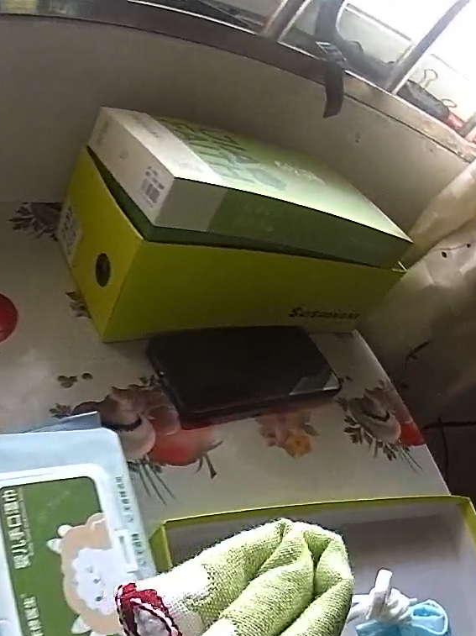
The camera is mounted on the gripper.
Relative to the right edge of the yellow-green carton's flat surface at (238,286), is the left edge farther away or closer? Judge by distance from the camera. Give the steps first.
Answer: Normal (right, down, forward): (0.41, 0.73, -0.55)
Result: closer
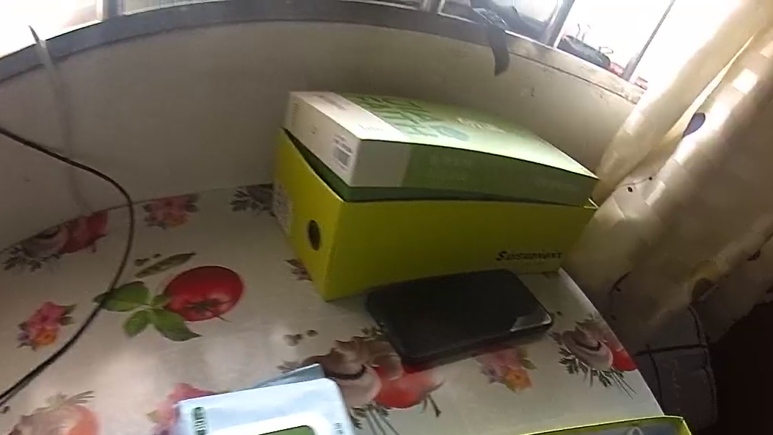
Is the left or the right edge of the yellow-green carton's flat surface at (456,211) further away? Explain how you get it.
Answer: Normal (right, down, forward): (0.43, 0.55, -0.71)
Result: right
